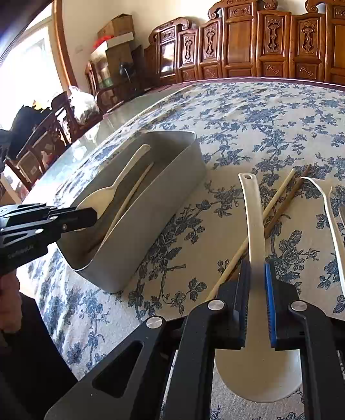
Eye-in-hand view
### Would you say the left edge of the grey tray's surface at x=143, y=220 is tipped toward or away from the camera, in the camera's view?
toward

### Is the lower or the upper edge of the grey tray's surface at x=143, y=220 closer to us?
upper

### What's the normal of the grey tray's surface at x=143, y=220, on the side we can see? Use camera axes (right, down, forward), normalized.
x=0.73, y=0.25, z=-0.64

